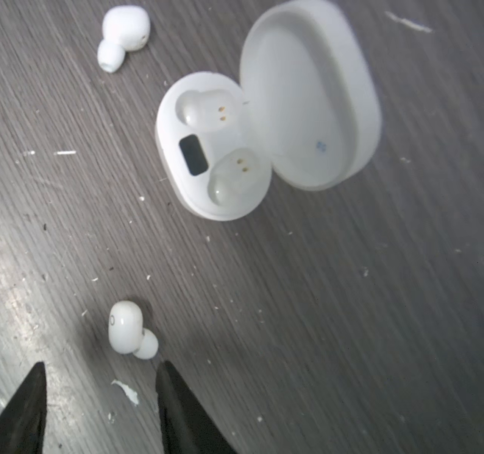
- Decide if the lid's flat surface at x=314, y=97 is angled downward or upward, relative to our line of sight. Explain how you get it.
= Normal (right, down, forward): [-0.80, 0.38, -0.46]
Result: down
